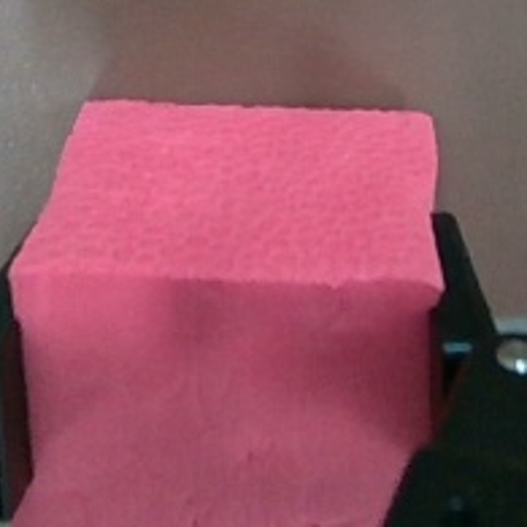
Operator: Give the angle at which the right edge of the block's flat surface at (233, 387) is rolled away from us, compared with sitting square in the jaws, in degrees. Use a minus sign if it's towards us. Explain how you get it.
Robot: Normal (right, down, forward): x=-0.03, y=0.42, z=-0.91
Line between the fingertips: x=1.00, y=-0.01, z=-0.04
Result: 0
